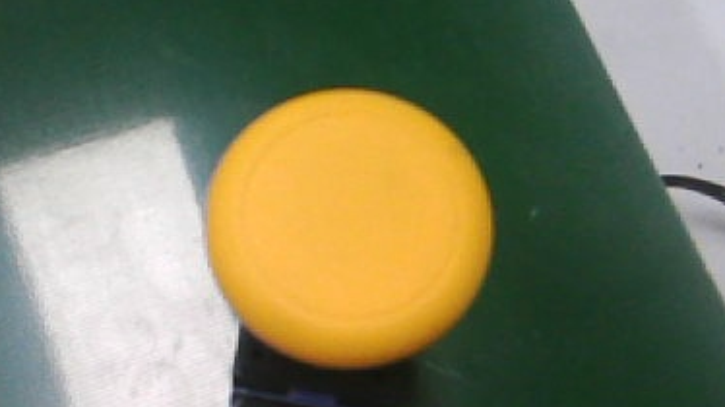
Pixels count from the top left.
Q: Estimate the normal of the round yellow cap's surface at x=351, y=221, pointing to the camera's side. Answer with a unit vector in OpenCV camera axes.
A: [0.09, -0.36, -0.93]
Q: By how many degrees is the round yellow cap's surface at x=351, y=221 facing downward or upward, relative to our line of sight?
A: up by 20°
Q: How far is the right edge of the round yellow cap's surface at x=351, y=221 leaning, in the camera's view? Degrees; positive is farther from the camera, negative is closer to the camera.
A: 5
